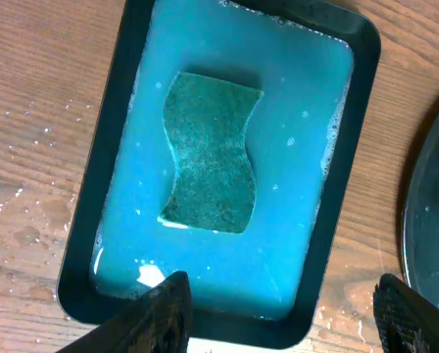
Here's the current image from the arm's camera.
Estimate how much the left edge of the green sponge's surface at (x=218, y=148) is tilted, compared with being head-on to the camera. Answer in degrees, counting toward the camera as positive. 0
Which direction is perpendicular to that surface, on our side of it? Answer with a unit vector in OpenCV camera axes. (0.01, 0.09, -1.00)
